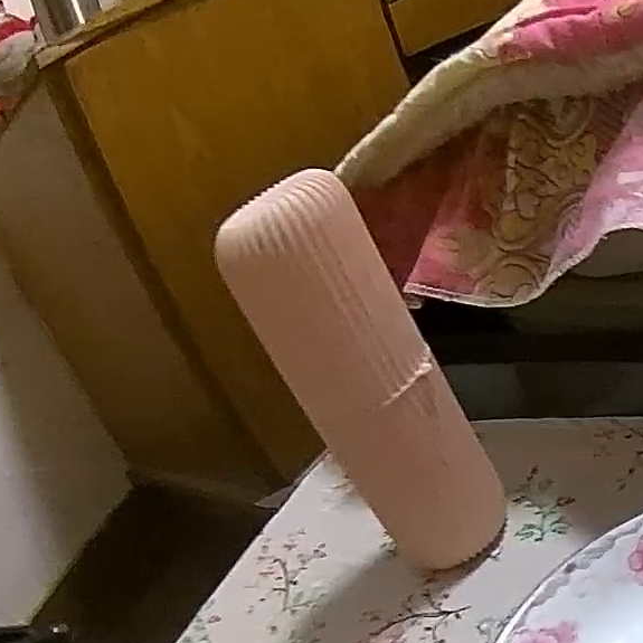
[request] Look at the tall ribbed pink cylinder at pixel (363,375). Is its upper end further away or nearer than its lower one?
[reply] Nearer.
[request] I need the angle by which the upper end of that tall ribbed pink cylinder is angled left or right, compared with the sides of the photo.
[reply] Left by 30 degrees.
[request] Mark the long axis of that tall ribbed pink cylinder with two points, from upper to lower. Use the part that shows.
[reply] (265,191) and (473,556)
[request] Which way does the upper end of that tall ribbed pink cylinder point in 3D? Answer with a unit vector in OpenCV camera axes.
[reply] [-0.50, -0.82, -0.29]
